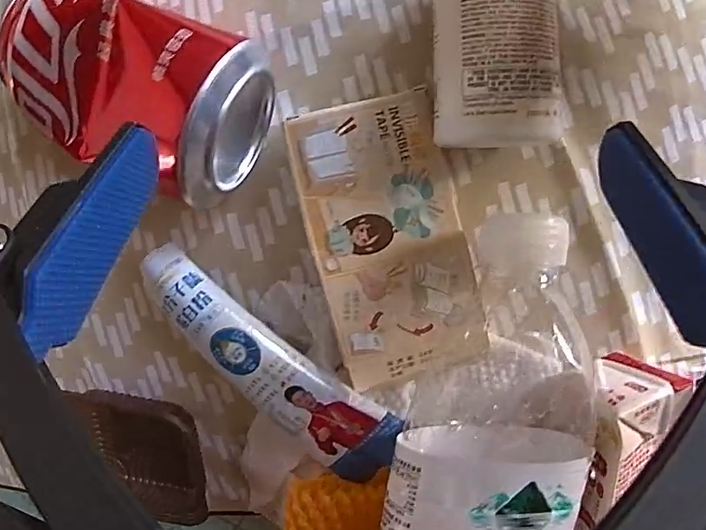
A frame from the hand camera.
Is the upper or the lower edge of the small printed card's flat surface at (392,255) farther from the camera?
the lower edge
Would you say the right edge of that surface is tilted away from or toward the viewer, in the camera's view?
away from the viewer
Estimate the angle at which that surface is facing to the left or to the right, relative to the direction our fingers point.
to the right by 8 degrees
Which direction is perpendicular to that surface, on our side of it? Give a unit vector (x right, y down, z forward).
(0.09, 0.16, -0.98)
